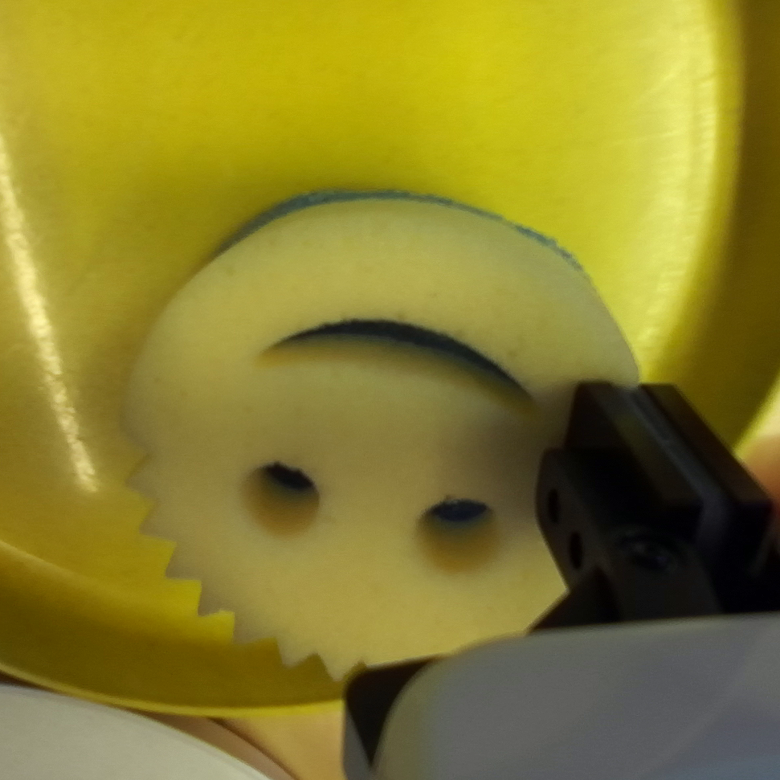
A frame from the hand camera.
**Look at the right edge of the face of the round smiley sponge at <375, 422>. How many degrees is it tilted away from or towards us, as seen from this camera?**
0°

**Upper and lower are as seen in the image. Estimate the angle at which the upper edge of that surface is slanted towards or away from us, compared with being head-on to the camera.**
26° towards

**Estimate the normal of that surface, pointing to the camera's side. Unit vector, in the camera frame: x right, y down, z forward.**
x=0.02, y=0.40, z=-0.92

